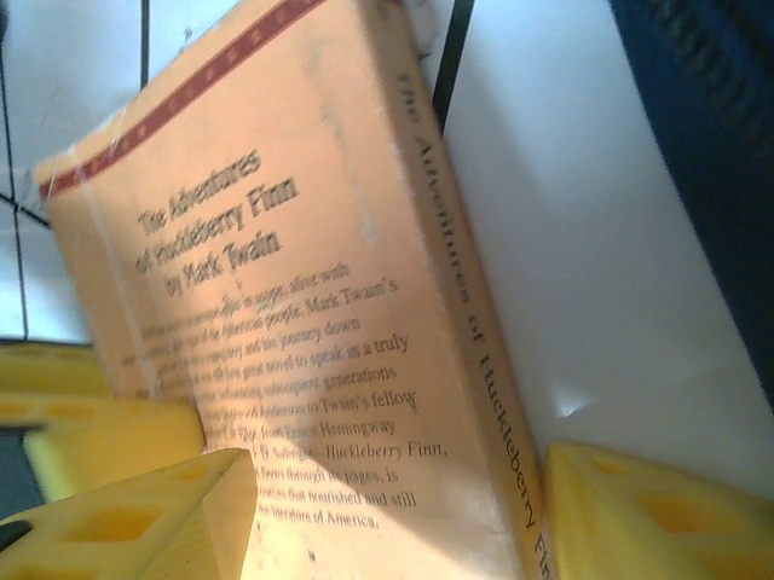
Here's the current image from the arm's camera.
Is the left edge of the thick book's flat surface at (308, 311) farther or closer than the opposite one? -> farther
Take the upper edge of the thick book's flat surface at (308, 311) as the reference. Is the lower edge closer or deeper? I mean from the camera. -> deeper
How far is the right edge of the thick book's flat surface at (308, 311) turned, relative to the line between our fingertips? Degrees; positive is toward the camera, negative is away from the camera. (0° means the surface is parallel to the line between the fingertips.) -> 31
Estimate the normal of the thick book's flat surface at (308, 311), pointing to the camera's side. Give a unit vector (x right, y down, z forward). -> x=-0.52, y=0.20, z=-0.83
